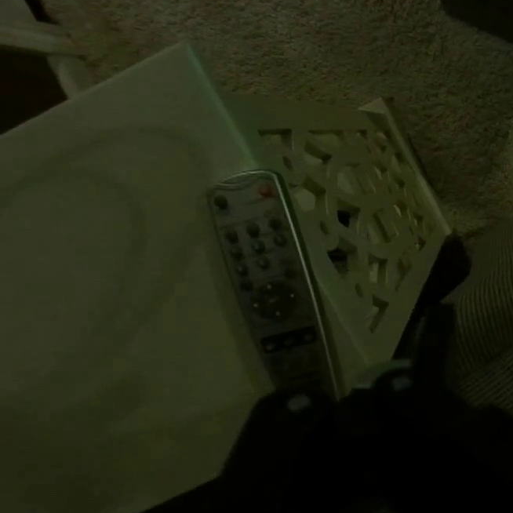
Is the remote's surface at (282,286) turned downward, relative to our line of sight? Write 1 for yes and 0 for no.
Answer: 1
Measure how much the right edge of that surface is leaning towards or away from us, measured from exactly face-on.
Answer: Towards by 20°
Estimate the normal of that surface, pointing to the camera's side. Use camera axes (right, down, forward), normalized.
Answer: (-0.37, 0.12, -0.92)
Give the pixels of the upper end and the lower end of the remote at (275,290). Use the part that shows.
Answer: (236,174) and (312,404)
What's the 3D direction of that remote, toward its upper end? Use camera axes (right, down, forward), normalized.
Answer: (-0.29, -0.96, -0.01)
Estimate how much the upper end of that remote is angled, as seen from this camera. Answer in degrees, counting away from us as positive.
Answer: -4
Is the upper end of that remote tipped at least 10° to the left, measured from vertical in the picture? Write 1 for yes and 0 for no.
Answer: 1
